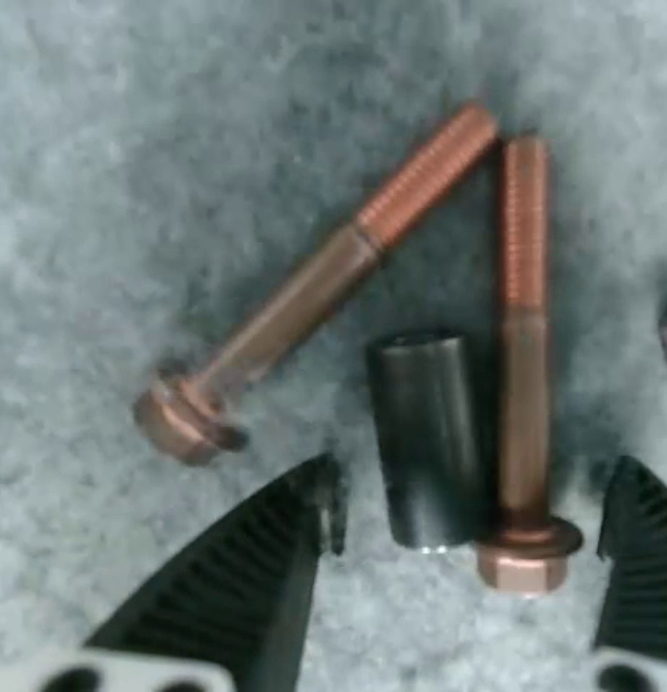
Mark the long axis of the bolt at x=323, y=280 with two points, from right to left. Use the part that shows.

x=489, y=114 and x=156, y=446

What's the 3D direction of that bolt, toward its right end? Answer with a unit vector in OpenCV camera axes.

x=0.70, y=-0.71, z=-0.07

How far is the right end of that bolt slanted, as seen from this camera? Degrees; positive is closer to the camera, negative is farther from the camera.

0

